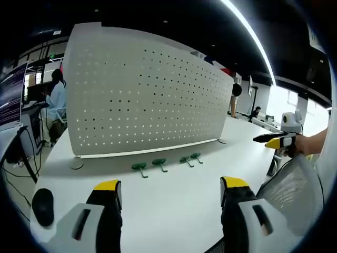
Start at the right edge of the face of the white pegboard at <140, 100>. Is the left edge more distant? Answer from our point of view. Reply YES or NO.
NO
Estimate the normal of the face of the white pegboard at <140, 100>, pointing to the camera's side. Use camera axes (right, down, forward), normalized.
[0.49, 0.35, -0.80]
